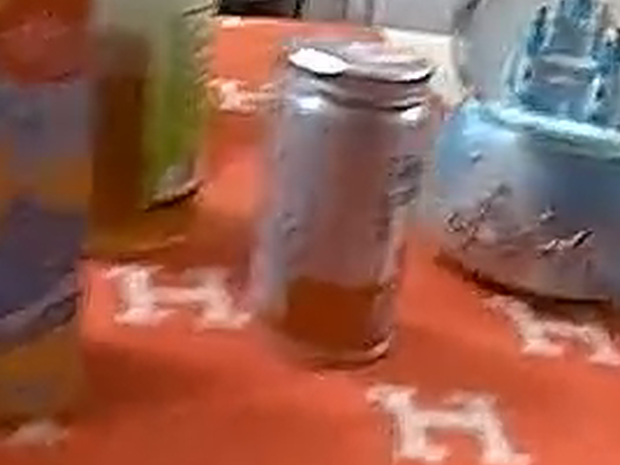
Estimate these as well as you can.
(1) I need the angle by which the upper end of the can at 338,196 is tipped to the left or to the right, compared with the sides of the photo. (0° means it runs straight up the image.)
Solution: 9 deg right
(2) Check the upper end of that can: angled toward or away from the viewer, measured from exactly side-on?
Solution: toward
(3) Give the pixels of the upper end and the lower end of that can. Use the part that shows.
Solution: 363,34 and 312,359
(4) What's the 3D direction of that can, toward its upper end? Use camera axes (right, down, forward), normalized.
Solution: x=0.15, y=-0.93, z=-0.33
